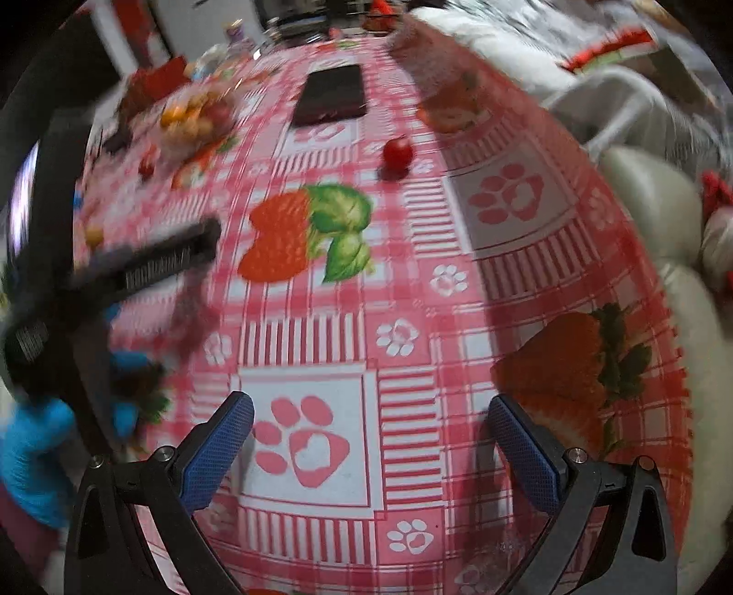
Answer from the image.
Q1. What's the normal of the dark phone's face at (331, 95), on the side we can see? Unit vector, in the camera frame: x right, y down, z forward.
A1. x=-0.11, y=-0.42, z=-0.90

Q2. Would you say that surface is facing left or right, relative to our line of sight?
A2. Left.

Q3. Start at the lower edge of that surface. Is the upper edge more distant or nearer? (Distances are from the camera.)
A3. More distant.

